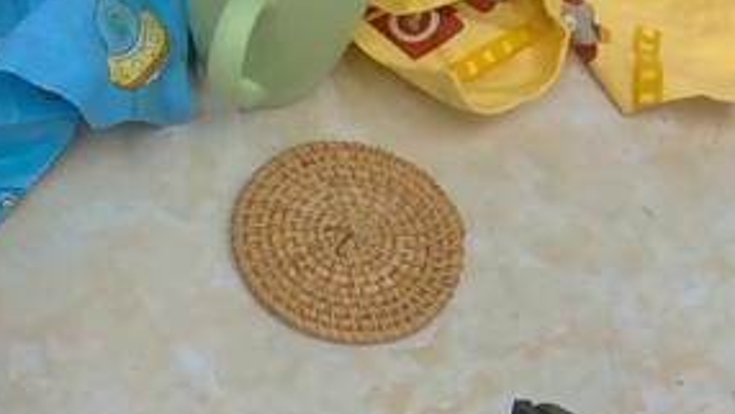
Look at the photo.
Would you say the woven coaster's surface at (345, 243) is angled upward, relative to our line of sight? yes
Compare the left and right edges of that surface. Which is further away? right
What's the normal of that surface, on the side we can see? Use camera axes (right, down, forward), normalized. (0.22, -0.55, -0.81)
